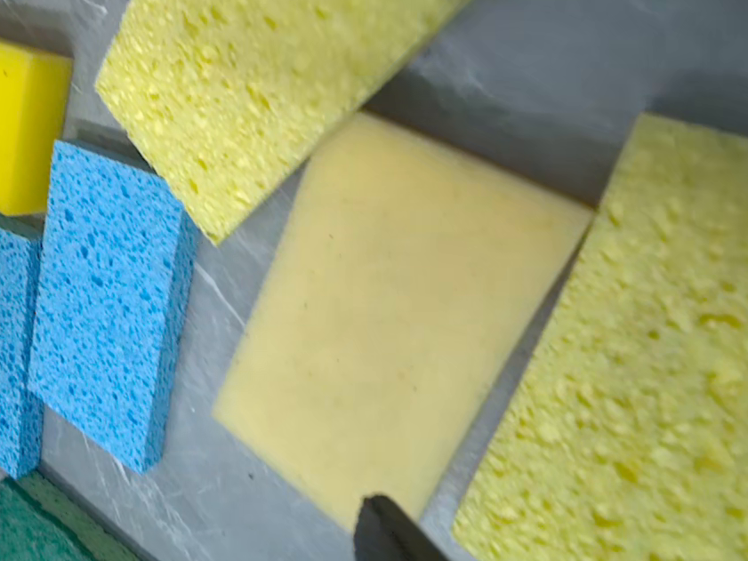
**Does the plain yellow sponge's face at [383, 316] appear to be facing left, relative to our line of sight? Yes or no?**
Yes

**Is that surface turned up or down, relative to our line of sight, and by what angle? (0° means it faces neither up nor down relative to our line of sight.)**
Down by 15 deg

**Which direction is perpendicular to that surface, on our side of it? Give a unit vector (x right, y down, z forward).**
x=-0.33, y=0.20, z=-0.92

